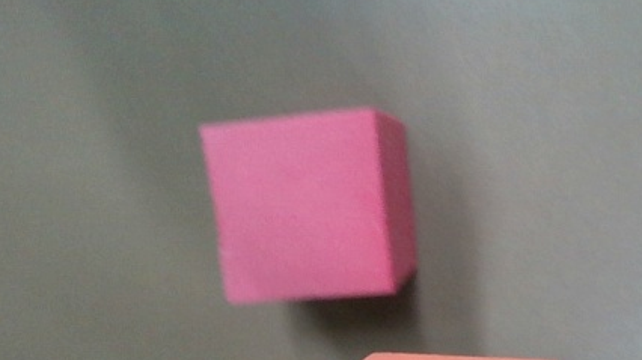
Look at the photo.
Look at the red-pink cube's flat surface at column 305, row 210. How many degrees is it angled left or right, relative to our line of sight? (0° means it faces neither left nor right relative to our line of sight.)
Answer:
Left by 21 degrees
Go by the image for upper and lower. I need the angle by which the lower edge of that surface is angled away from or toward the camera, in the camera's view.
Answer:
Away by 5 degrees
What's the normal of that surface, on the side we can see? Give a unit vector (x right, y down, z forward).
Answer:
x=-0.33, y=0.04, z=-0.94
